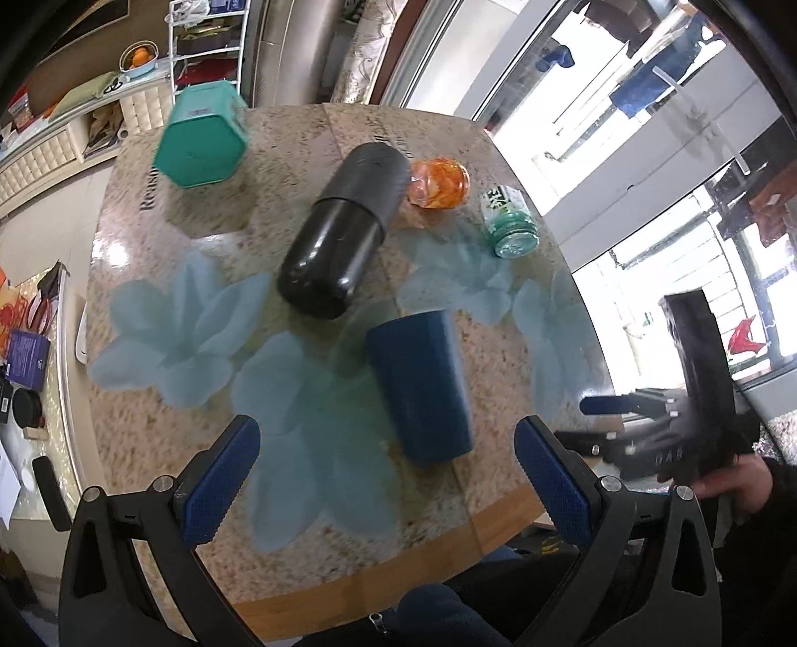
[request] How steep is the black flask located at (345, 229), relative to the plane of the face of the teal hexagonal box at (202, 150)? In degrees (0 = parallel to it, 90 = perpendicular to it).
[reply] 52°
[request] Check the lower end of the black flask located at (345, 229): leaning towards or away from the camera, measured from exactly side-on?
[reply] towards
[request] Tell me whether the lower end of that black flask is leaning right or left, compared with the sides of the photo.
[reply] left
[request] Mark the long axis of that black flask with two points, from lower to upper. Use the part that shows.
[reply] (301, 313) and (394, 147)
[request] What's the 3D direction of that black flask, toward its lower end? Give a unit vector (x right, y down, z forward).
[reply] [-0.34, 0.88, -0.32]
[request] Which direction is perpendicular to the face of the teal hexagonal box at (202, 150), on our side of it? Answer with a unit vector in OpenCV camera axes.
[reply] [0.30, 0.92, -0.25]
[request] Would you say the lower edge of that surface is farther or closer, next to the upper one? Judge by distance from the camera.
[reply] farther
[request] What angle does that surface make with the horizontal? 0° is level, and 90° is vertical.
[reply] 89°
